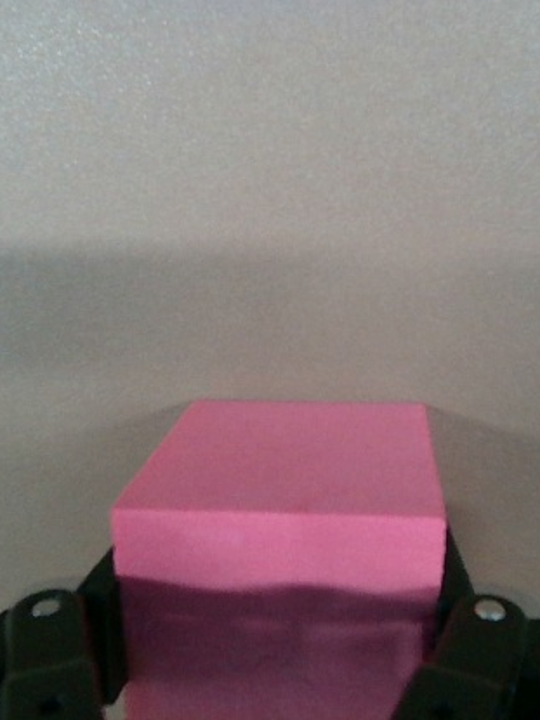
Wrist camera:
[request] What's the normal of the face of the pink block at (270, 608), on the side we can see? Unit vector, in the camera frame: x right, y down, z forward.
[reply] (-0.15, 0.27, -0.95)
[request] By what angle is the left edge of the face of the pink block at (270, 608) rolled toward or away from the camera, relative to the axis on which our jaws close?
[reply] away by 4°
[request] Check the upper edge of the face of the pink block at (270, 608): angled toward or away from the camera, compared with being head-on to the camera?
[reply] toward
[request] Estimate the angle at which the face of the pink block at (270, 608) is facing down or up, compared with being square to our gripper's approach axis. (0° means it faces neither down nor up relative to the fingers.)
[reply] down by 6°
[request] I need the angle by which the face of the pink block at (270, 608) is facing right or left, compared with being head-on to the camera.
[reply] left by 10°
